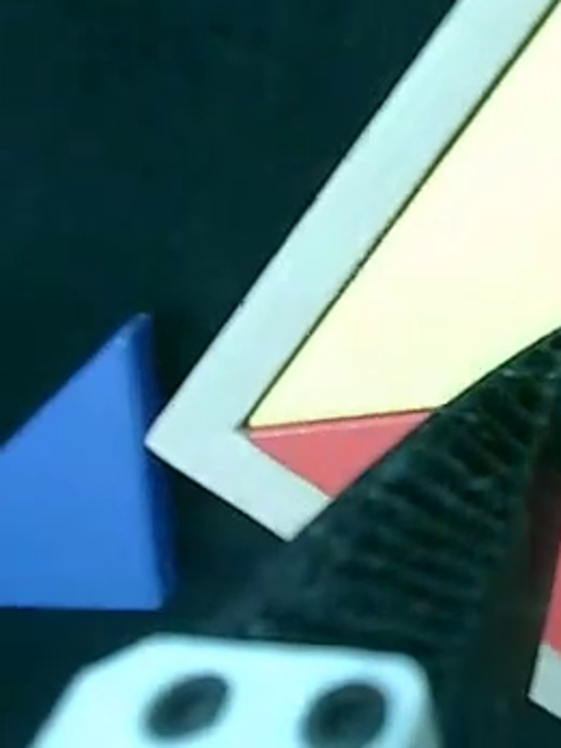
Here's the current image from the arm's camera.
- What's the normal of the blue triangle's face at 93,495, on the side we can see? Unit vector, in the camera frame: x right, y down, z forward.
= (-0.36, 0.37, -0.86)
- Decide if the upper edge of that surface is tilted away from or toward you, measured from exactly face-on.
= toward
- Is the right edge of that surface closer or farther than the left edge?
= closer
